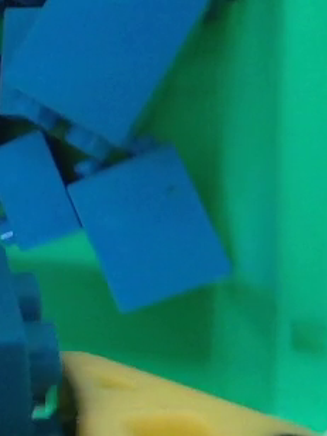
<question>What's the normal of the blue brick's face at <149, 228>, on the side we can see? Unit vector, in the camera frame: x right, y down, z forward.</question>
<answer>[0.00, 0.05, -1.00]</answer>
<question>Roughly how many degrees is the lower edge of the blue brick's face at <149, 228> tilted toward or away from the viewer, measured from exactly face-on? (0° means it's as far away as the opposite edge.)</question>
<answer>Away from the viewer by 4 degrees</answer>
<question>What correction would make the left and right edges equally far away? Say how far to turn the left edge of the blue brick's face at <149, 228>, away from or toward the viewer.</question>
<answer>Turn it toward the viewer by 1 degree</answer>
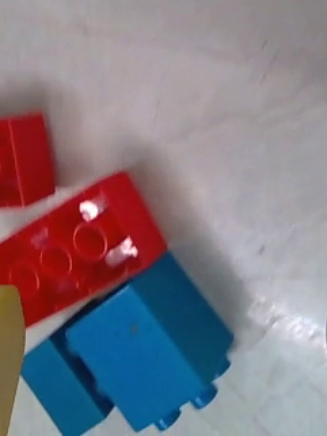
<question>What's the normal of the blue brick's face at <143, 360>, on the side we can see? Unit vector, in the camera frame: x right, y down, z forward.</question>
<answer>[-0.35, 0.27, -0.90]</answer>
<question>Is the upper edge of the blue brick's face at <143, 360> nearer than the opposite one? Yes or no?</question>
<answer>Yes</answer>
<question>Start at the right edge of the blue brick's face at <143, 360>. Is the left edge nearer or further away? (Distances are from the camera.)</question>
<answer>Further away</answer>
